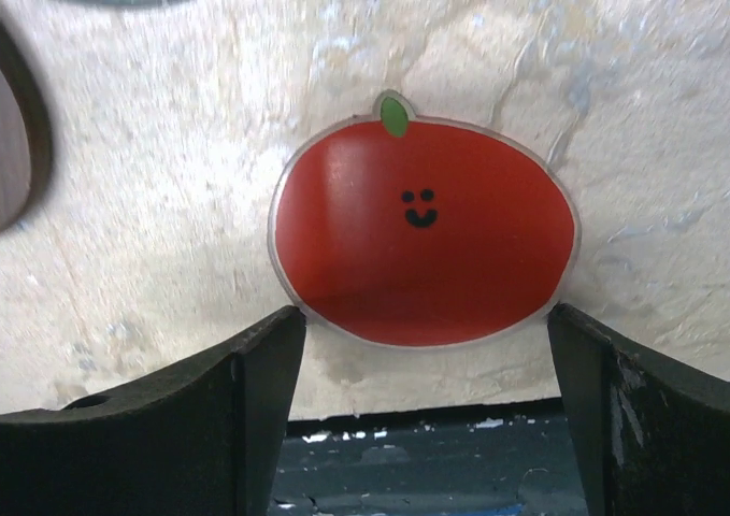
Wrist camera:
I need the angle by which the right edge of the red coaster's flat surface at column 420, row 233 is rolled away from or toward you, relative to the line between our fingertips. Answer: 0 deg
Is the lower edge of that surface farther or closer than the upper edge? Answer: farther
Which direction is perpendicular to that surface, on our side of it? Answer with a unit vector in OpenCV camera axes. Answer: (-0.12, 0.52, -0.85)
